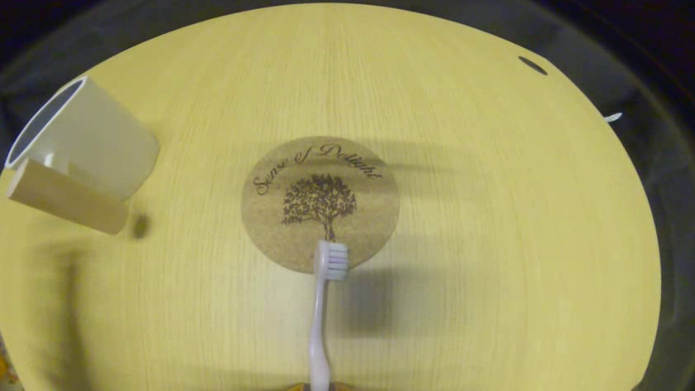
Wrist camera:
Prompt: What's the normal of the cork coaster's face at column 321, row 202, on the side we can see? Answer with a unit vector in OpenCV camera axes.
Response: [0.04, -0.41, -0.91]

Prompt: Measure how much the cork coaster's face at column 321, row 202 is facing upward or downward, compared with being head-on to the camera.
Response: Up by 22 degrees

